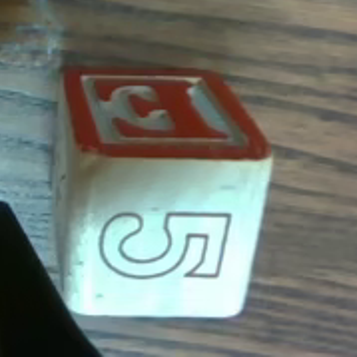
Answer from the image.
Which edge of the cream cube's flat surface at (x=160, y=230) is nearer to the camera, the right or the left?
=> the left edge
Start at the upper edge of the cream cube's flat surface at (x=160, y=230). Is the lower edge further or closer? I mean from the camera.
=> further
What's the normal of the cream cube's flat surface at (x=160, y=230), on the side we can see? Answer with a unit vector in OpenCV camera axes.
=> (0.25, 0.52, -0.82)
